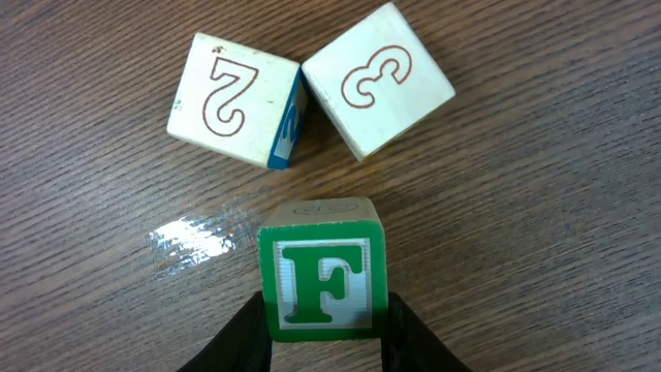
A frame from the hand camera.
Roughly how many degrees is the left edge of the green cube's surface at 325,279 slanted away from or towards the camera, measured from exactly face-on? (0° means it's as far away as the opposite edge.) Away by 3°.
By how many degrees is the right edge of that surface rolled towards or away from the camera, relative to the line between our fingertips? Towards by 2°.
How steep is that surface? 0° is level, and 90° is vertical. 6°.
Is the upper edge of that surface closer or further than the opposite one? Closer.
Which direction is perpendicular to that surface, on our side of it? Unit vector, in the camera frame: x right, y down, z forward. (-0.03, 0.12, -0.99)
